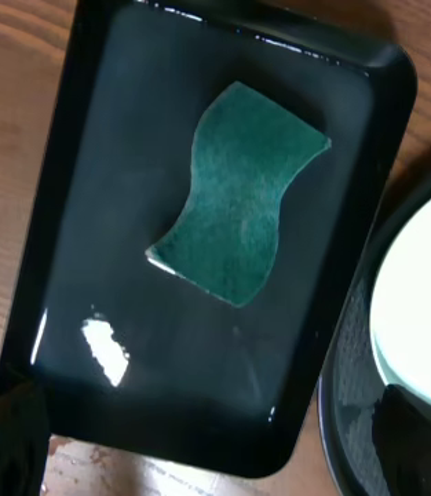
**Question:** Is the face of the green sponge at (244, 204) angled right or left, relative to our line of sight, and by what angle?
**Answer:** 6° right

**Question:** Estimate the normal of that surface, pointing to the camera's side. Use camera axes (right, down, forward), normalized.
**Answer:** [0.04, 0.21, -0.98]

